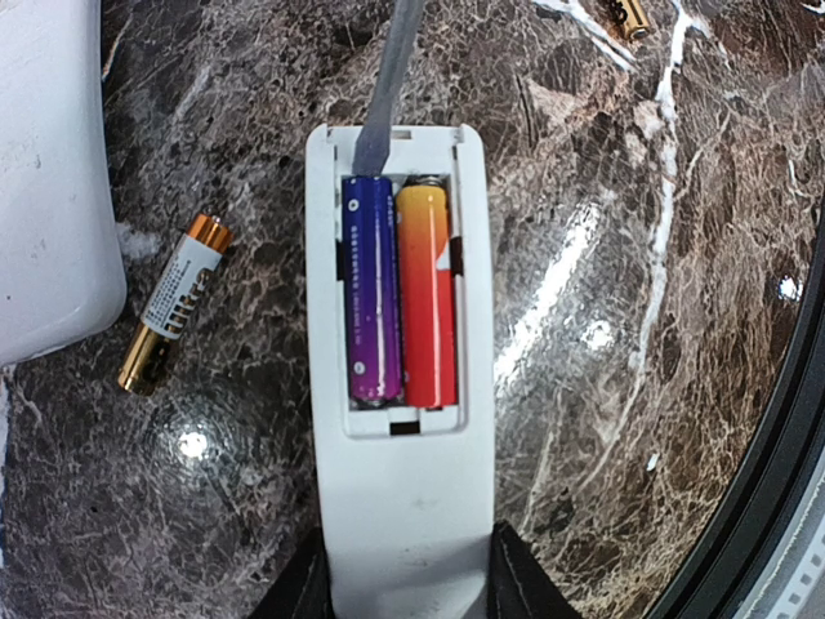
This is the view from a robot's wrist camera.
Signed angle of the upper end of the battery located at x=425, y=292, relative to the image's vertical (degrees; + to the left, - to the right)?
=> 3
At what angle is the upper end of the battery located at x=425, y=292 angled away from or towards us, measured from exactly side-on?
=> 2 deg away
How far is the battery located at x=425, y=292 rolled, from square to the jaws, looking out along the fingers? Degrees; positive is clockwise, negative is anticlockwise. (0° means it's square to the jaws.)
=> -2
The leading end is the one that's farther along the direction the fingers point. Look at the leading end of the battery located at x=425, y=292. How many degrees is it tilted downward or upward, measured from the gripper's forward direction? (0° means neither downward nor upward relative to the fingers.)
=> 66 deg up
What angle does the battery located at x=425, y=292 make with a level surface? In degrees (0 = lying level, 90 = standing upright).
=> 1 deg
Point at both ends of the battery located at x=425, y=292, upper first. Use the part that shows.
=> x=419, y=178 and x=430, y=407
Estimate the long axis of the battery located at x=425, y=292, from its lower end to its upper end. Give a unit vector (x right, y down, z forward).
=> [-0.05, -1.00, 0.00]
